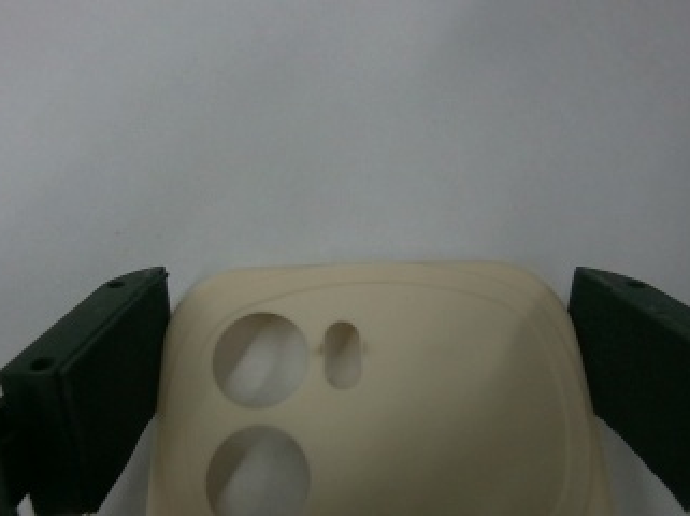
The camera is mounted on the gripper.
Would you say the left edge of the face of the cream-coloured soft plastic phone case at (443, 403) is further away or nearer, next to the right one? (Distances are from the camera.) Nearer
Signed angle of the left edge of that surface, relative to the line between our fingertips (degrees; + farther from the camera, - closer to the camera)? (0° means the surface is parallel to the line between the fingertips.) -2
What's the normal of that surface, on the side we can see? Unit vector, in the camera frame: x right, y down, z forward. (0.07, -0.25, -0.97)
